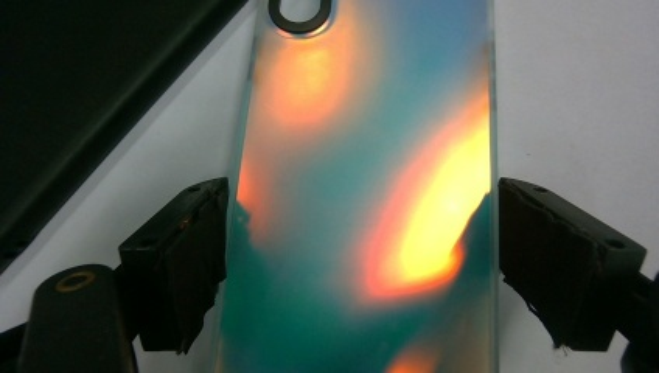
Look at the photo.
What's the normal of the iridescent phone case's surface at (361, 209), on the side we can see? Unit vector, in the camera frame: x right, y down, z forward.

(-0.04, -0.17, -0.98)

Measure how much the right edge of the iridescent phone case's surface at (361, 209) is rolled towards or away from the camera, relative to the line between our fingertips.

Towards the camera by 2°.

